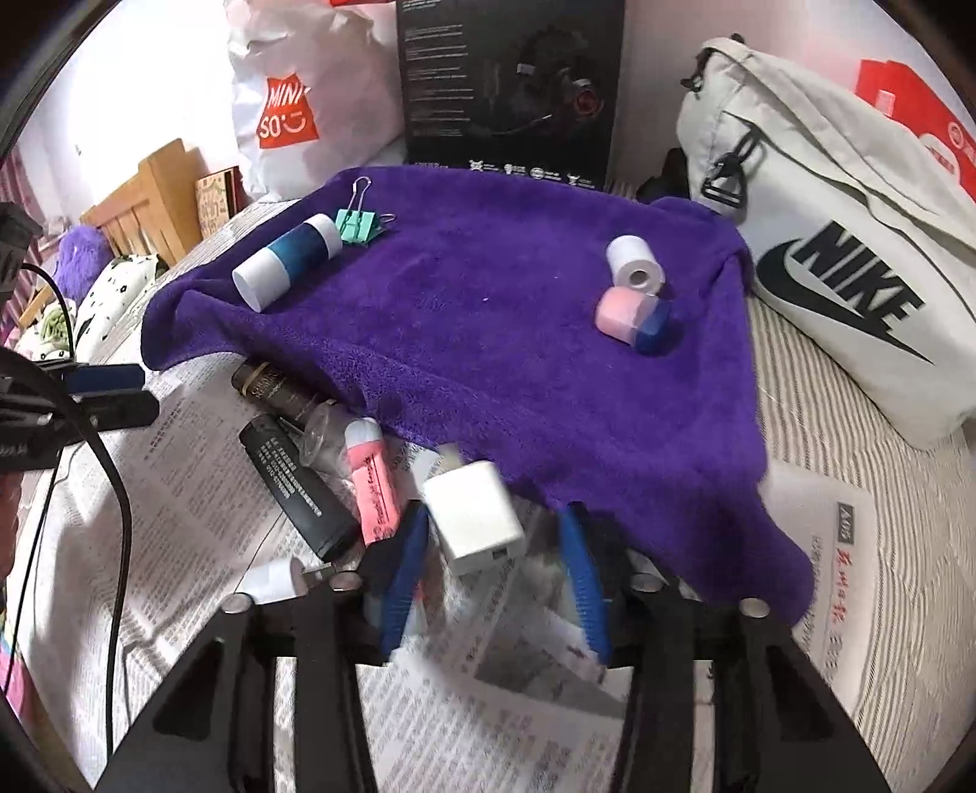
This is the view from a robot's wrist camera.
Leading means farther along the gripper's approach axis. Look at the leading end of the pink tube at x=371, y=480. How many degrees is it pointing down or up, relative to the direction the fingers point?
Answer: up by 40 degrees
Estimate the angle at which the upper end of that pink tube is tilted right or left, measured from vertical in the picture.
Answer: left by 11 degrees
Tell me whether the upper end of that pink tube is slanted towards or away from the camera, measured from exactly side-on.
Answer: away
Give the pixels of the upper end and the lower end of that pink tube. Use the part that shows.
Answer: x=360, y=418 and x=385, y=541
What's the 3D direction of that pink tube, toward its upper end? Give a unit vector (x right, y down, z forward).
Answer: (-0.33, -0.74, 0.59)
